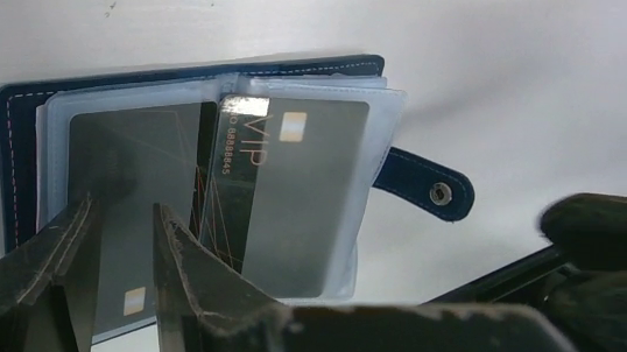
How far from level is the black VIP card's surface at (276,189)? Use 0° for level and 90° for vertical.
12 degrees
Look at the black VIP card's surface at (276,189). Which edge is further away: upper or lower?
lower
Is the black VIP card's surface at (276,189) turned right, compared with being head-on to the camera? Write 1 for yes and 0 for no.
1
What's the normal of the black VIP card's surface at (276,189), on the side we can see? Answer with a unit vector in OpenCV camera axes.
(0.54, 0.39, -0.74)
